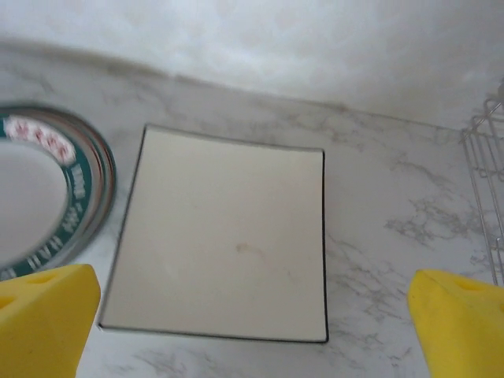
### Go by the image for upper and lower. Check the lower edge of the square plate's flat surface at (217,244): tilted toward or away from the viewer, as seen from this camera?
toward the viewer

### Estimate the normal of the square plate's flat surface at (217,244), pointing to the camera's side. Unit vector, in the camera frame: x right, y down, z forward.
x=0.17, y=-0.39, z=-0.91

